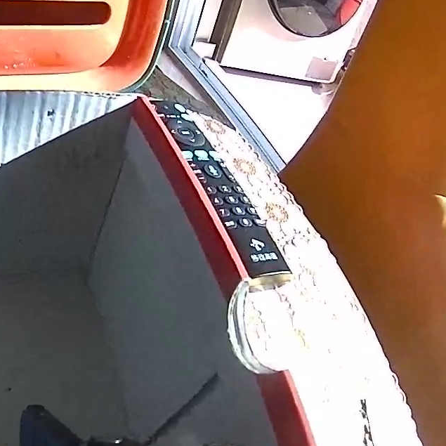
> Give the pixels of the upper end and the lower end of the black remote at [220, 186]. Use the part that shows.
[160, 95] and [273, 281]
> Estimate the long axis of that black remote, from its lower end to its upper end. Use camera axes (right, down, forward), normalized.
(-0.42, -0.73, 0.54)
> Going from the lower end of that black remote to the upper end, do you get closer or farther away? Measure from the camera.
Farther away
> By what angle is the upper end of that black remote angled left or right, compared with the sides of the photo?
31° left
